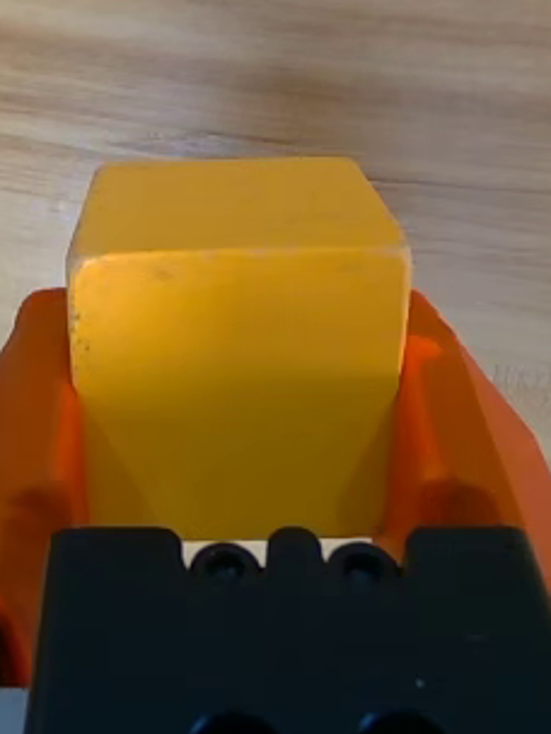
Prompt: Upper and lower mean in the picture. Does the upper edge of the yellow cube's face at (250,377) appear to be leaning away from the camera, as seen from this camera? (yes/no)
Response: no

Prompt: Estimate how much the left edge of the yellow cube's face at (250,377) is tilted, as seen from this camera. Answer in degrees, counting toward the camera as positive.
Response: 4

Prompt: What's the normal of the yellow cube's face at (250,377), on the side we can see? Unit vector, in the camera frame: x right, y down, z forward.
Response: (0.09, 0.47, -0.88)

